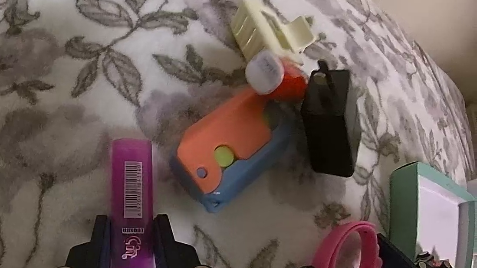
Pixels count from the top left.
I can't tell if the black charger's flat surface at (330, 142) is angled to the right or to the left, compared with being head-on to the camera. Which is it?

to the left

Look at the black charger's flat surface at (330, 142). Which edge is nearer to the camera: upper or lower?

the upper edge

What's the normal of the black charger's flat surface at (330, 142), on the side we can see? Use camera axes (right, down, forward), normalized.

(-0.40, 0.72, -0.57)

